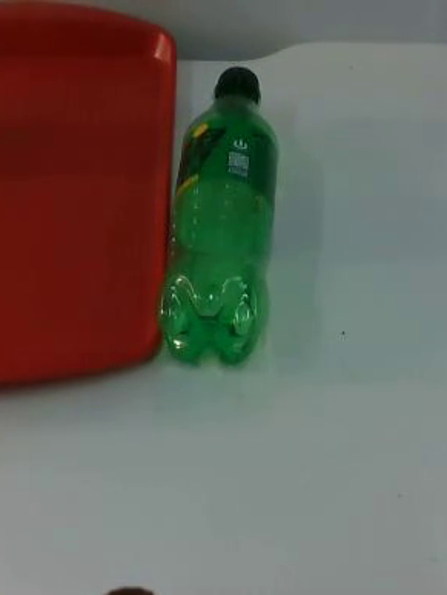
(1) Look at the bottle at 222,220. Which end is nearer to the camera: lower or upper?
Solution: the lower end
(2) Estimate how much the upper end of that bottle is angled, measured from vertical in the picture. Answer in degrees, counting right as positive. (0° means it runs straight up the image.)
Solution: 6
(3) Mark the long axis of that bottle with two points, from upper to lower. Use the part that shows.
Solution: 238,67 and 207,363
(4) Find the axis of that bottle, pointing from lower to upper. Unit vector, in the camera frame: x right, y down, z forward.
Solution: [0.08, -0.77, 0.64]
